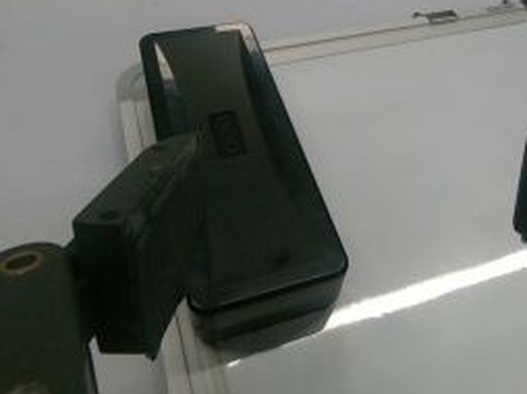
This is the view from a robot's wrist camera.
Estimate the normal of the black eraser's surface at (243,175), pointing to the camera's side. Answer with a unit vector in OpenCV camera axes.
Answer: [-0.03, -0.50, -0.86]
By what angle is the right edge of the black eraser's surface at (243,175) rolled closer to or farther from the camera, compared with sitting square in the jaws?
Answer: Farther by 4°
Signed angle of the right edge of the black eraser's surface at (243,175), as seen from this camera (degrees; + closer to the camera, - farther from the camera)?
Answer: 4
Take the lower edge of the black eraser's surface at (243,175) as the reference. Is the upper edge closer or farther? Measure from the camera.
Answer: Farther
